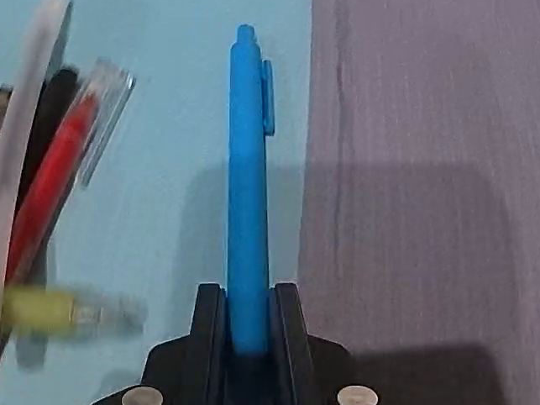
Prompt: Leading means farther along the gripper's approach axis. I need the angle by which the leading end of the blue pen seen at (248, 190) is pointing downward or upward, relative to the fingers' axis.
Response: Up by 41°.

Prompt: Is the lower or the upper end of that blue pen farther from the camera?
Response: Upper.

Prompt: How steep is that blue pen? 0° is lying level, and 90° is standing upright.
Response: 3°.

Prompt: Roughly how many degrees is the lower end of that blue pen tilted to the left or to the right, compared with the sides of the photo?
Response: Left by 1°.

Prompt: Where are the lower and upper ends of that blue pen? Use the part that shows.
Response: (244, 355) and (251, 24)

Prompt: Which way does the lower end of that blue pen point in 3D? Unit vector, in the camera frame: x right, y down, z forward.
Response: x=0.01, y=0.86, z=-0.51

